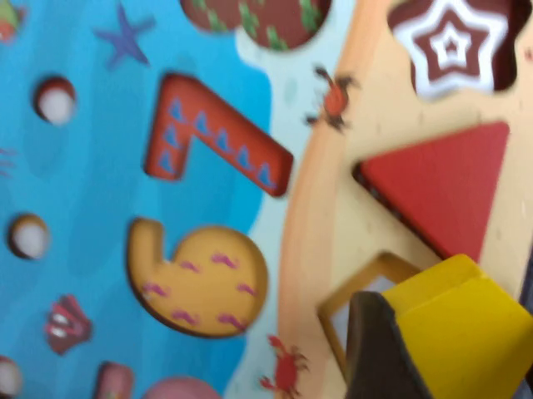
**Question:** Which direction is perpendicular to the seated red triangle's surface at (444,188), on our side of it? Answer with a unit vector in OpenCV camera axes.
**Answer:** (-0.04, 0.02, -1.00)

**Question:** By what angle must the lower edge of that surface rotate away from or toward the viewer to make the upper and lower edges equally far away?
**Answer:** 0 degrees.

